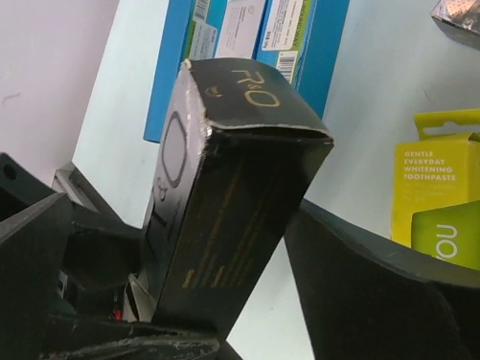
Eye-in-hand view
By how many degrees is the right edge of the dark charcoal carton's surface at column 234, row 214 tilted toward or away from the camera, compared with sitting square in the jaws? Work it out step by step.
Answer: Normal (right, down, forward): x=0.22, y=0.68, z=-0.71
Line between the fingertips: x=0.99, y=-0.01, z=0.16
Result: 6 degrees away from the camera.
